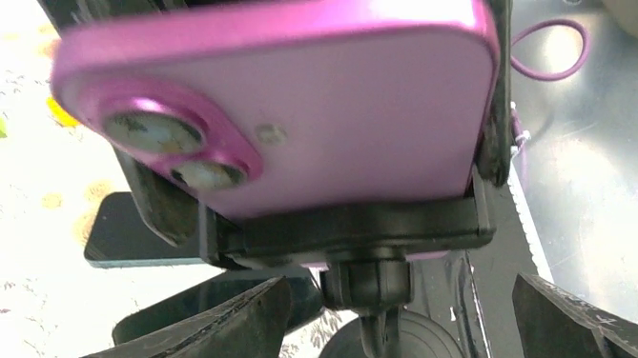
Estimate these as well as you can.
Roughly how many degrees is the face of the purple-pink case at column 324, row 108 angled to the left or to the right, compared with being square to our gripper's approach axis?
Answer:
7° right
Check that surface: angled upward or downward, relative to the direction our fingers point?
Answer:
down
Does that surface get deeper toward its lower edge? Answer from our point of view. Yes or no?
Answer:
yes
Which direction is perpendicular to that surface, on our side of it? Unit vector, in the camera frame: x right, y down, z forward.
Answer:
(0.03, 0.89, -0.45)
